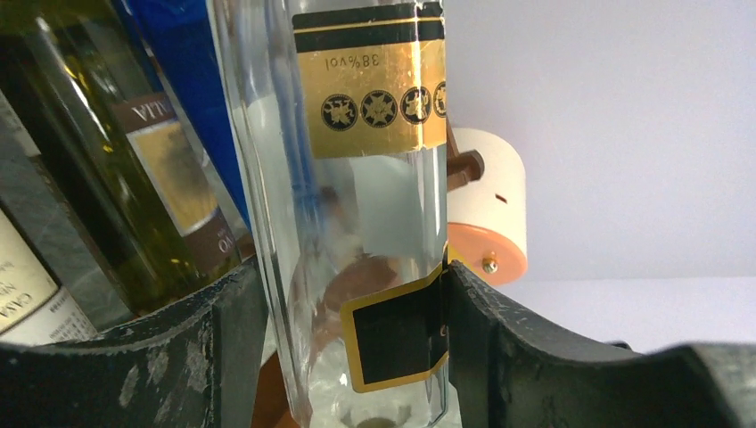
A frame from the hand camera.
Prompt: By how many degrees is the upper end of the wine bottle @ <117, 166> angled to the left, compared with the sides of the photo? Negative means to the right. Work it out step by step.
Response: Ends: upper <23, 0>; lower <187, 294>
Result: 29

